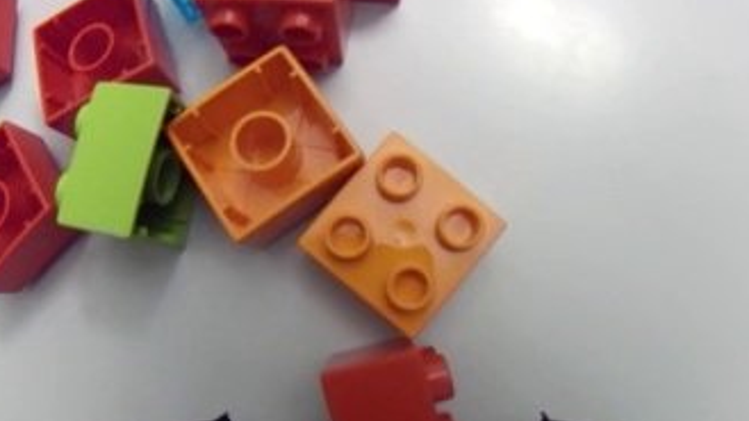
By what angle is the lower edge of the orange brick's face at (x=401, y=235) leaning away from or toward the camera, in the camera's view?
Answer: 8° toward the camera.
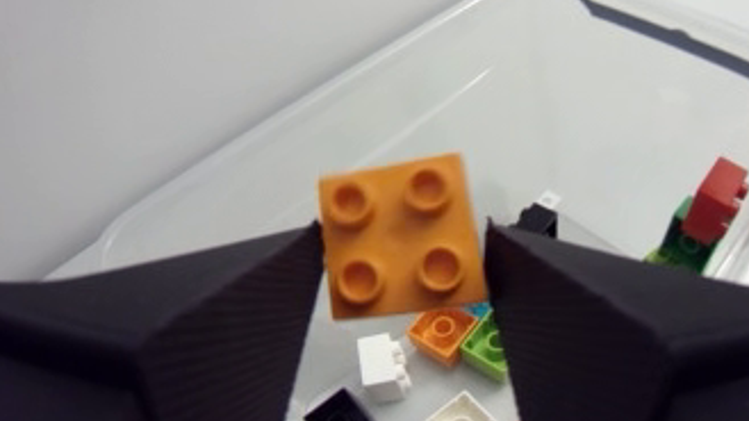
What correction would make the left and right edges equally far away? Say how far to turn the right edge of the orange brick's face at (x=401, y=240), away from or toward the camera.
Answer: Turn it 3° away from the camera.
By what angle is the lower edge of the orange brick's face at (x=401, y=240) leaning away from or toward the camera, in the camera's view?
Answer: 5° toward the camera.
